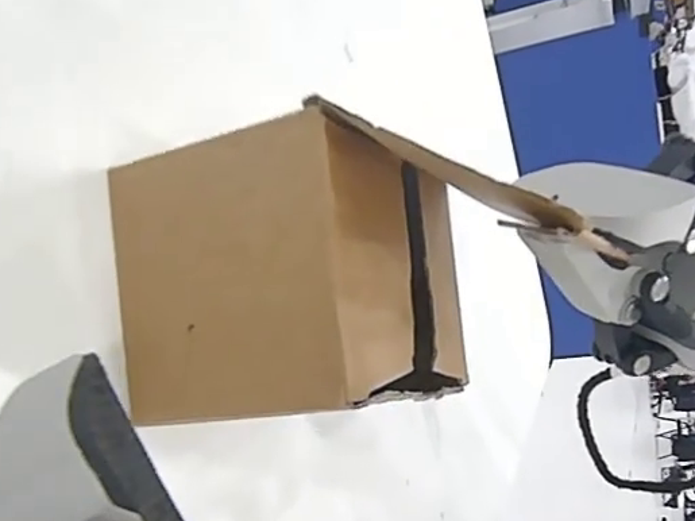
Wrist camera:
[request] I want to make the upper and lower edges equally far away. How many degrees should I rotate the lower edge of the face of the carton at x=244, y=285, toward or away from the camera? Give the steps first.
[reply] Normal (right, down, forward): [-0.51, -0.11, -0.85]
Result: Turn it away from the camera by 5 degrees.
